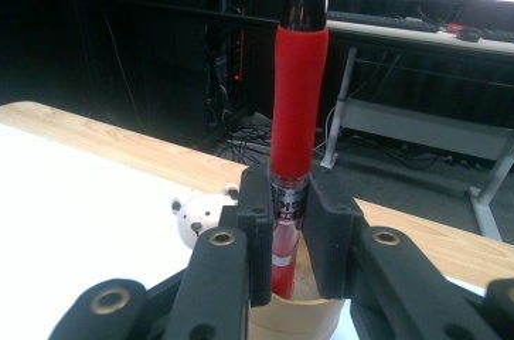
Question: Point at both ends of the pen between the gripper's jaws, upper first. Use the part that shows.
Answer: (x=302, y=0) and (x=281, y=297)

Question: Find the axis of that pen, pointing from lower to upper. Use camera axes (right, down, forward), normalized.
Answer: x=0.01, y=-0.89, z=-0.46

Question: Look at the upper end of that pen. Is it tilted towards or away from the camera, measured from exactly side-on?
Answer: towards

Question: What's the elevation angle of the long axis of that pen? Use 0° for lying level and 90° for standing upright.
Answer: 83°

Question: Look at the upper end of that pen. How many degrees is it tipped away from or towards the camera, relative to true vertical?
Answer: 3° away

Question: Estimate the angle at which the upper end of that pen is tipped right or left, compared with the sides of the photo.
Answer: 4° right

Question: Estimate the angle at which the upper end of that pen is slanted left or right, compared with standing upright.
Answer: 6° left

